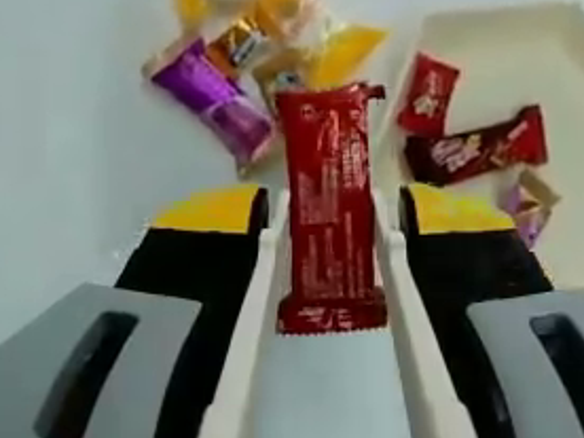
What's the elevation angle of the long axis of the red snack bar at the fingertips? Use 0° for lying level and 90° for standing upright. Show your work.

Ends: lower x=335, y=331; upper x=322, y=85
Axis, upper to lower (right, down, forward): (0.02, 0.99, -0.11)
Up: (0.06, 0.00, -1.00)
Result: 6°

